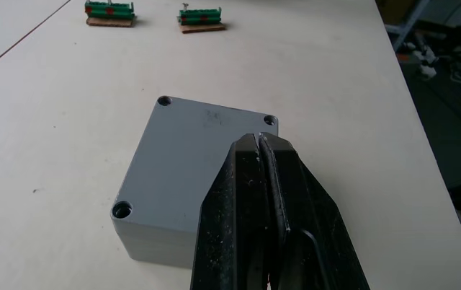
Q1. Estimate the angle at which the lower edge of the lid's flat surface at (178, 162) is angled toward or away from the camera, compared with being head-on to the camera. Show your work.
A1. Normal (right, down, forward): x=0.14, y=-0.58, z=-0.80
Result: 32° toward the camera

